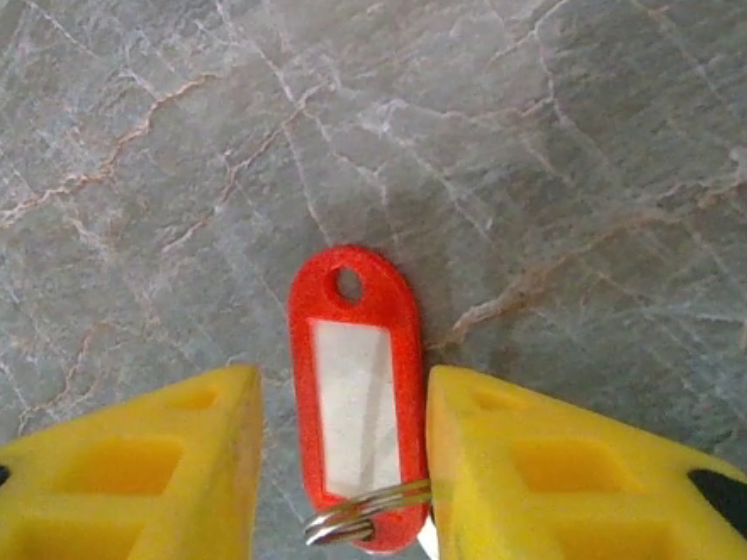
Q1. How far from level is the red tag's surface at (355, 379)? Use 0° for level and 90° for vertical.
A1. 4 degrees

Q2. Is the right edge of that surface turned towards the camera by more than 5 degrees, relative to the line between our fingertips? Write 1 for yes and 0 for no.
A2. 1

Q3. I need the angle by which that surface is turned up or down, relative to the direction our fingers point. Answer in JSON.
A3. {"direction": "up", "degrees": 20}

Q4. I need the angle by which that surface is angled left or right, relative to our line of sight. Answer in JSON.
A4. {"direction": "left", "degrees": 27}

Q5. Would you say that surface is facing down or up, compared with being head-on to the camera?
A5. down

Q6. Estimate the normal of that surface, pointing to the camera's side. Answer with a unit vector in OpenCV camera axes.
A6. x=-0.40, y=0.27, z=-0.88

